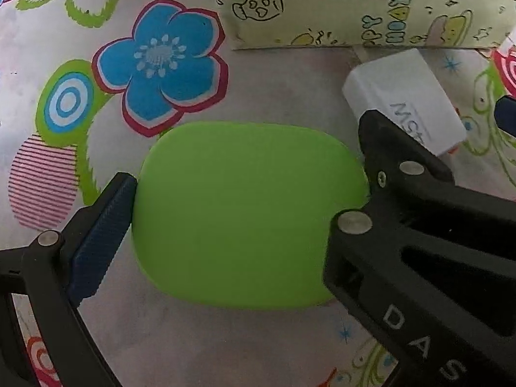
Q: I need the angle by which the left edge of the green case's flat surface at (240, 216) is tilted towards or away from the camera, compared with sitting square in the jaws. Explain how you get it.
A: Normal (right, down, forward): x=0.03, y=-0.14, z=-0.99
Line between the fingertips: x=1.00, y=0.00, z=0.04
Result: 0°
